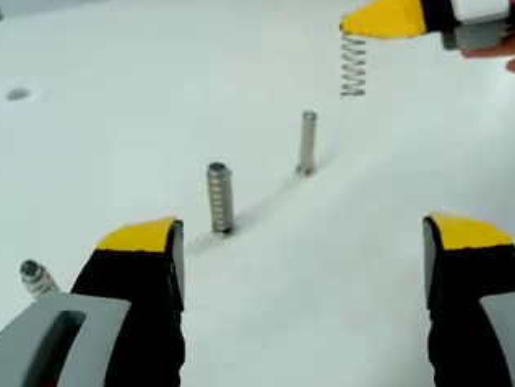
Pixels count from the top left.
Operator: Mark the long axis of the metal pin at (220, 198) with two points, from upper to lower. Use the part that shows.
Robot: (218, 163) and (224, 233)
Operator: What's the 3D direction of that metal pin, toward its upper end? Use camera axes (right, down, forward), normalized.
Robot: (0.01, -0.74, -0.67)
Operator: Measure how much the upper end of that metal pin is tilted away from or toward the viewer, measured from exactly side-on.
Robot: Toward by 43°.
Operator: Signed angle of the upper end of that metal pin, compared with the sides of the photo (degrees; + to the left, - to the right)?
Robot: 5
